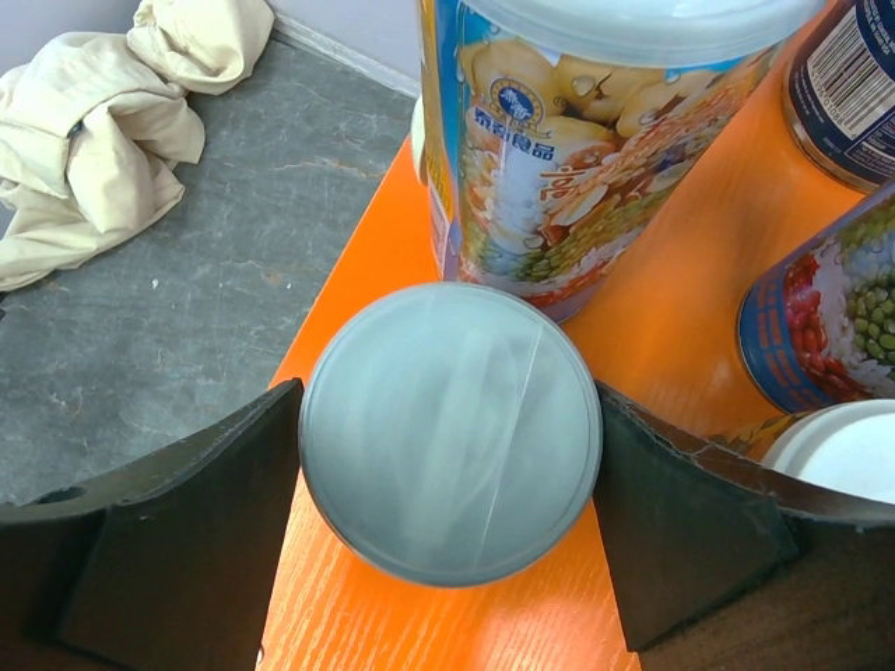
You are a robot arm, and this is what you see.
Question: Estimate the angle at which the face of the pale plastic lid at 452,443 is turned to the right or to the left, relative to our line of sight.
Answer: 1° right

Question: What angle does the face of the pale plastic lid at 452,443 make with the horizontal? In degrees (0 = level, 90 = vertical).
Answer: 2°

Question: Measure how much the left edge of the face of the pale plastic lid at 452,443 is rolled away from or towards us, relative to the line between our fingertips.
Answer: 0°

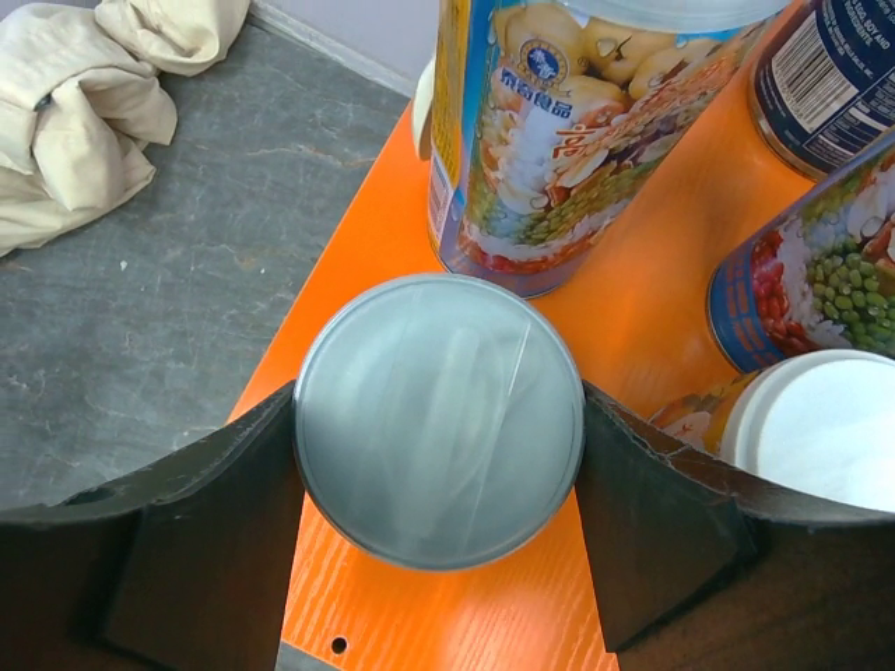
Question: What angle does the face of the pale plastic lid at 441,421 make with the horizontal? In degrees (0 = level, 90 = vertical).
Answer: 11°

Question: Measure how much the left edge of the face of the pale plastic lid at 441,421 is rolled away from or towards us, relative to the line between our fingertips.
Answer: 2° towards

